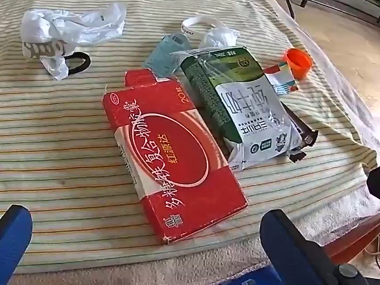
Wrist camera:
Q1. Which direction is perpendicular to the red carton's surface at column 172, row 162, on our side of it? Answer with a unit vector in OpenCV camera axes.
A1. [0.29, -0.47, -0.83]

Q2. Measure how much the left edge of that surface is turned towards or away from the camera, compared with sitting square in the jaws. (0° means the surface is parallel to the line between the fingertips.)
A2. 8 degrees towards

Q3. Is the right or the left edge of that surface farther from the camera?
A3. Right

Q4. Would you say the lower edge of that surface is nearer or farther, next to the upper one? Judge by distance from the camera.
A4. Nearer

